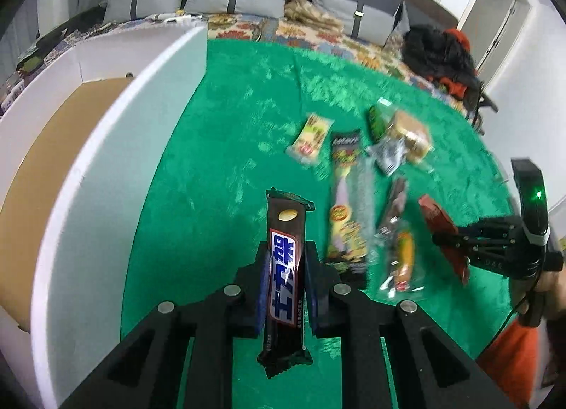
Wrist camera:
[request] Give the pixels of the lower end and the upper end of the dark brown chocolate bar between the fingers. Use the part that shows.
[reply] <283, 378> and <286, 188>
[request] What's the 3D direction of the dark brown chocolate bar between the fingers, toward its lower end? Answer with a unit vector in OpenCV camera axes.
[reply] x=-0.02, y=0.92, z=-0.39
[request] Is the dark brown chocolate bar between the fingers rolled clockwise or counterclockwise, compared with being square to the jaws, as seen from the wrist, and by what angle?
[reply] 1 deg clockwise.
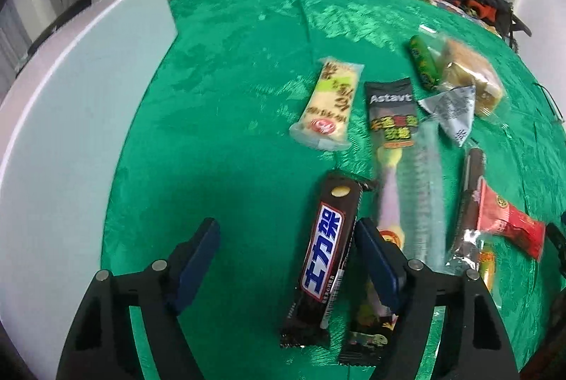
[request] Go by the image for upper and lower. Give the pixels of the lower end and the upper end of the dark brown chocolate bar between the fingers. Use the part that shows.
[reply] <296, 350> and <344, 171>
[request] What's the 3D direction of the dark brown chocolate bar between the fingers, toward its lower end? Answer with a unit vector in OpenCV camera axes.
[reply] x=-0.26, y=0.94, z=-0.23
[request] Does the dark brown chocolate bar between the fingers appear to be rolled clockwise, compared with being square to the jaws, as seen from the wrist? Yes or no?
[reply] Yes.
